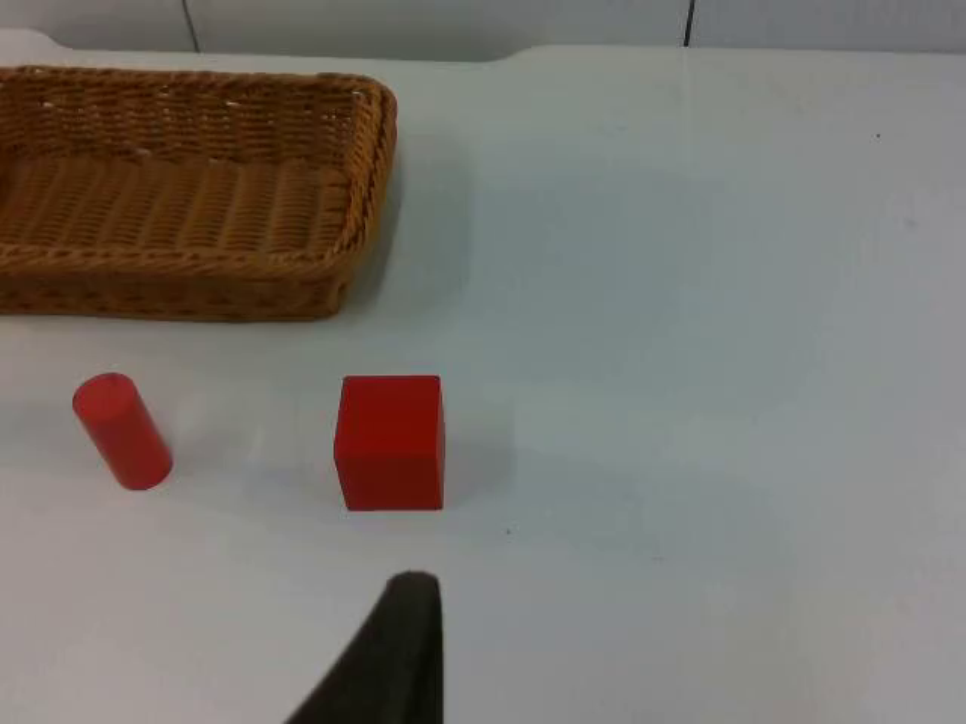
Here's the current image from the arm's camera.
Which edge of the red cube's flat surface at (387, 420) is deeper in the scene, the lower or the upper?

Upper

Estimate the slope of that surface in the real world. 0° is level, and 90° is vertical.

2 degrees

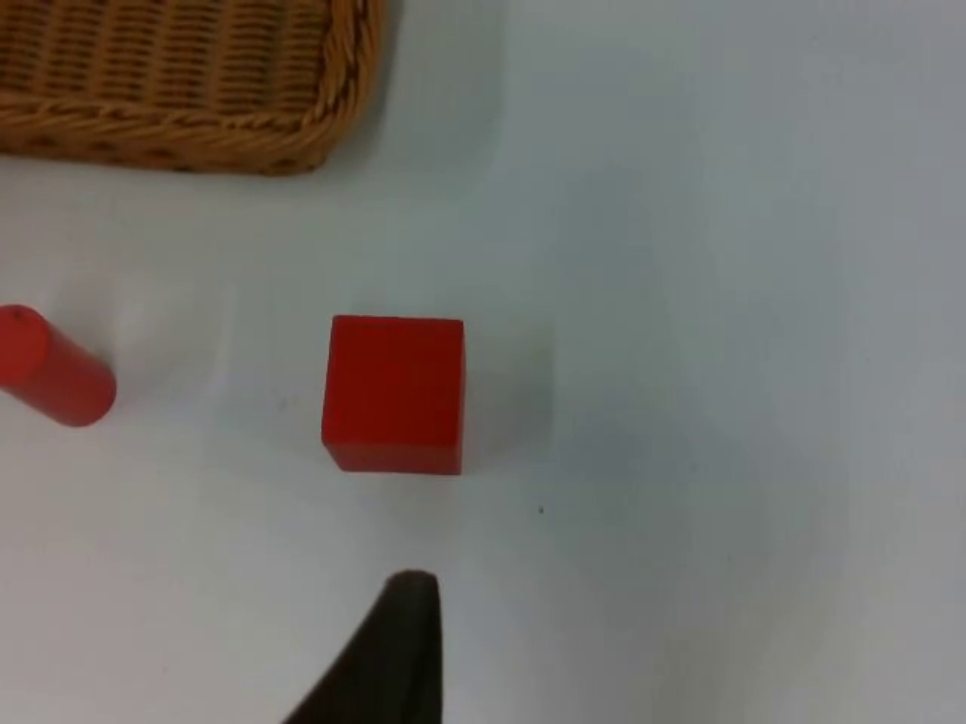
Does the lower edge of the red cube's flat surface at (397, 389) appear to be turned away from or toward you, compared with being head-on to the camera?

Toward

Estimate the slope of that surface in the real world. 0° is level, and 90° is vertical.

2 degrees

